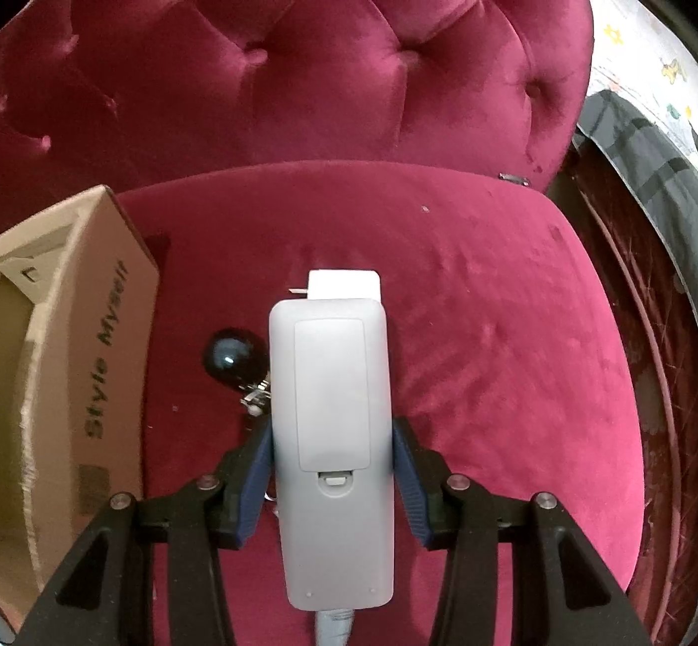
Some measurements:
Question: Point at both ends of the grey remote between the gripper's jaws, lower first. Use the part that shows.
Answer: (x=342, y=645) and (x=325, y=269)

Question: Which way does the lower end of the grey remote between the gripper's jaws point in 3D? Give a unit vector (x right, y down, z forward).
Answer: [0.05, 0.97, -0.22]

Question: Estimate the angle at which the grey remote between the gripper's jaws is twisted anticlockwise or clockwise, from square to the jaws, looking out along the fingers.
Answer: 3 degrees anticlockwise

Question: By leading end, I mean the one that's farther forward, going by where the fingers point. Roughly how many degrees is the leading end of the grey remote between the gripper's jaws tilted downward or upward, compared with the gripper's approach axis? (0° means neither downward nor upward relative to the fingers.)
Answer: 66 degrees upward

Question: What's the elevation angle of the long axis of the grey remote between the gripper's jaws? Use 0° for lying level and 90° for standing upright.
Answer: 12 degrees

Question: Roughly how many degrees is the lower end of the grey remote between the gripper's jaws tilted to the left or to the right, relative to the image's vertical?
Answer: 3 degrees to the right

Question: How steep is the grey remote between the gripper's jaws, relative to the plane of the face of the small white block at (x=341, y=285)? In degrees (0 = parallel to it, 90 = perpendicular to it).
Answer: 12 degrees

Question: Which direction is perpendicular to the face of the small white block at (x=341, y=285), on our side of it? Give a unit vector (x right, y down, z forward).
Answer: [0.02, -0.43, -0.90]

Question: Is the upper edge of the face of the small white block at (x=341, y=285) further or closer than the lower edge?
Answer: further

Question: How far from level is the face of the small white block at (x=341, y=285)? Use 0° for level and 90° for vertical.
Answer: 3 degrees

